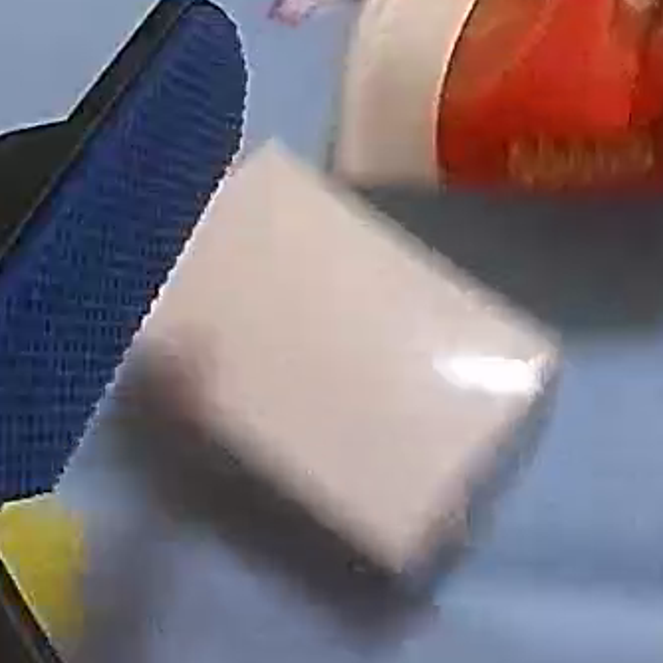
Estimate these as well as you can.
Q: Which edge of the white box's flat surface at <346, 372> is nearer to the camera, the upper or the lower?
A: lower
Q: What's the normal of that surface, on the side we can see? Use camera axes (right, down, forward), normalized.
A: x=-0.14, y=-0.31, z=-0.94
